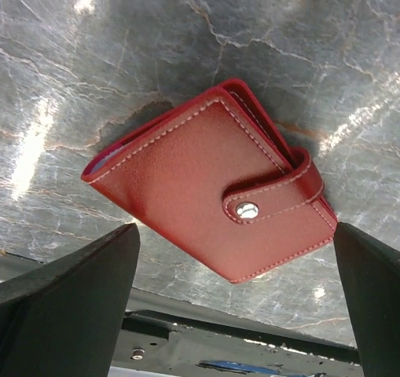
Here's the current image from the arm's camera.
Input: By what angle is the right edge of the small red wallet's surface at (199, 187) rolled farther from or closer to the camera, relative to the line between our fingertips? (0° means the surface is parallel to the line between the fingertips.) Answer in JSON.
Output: {"direction": "farther", "degrees": 3}
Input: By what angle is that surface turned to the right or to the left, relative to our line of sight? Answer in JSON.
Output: {"direction": "left", "degrees": 3}
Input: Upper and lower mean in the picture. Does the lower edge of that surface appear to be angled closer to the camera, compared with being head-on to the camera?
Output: No
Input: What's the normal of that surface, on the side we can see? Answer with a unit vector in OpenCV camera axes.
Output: [-0.04, 0.70, -0.71]
